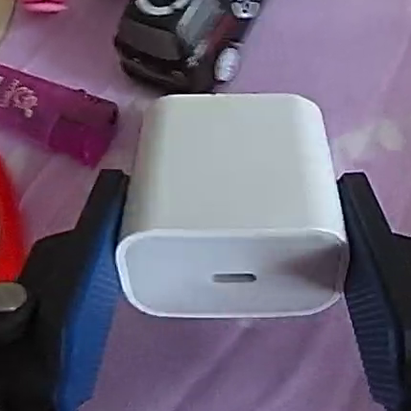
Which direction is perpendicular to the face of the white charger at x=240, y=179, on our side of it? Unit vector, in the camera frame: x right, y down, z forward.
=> [-0.04, -0.66, -0.75]
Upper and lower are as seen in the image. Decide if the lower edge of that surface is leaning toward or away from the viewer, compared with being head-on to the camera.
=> Toward the viewer
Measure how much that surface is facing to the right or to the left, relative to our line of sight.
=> 0°
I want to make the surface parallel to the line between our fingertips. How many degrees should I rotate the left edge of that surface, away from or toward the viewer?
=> Turn it 1° toward the viewer
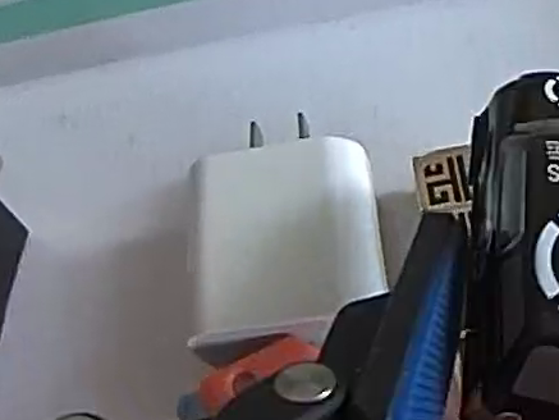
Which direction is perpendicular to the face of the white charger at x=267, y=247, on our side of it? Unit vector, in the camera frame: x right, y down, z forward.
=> [-0.29, -0.45, -0.84]
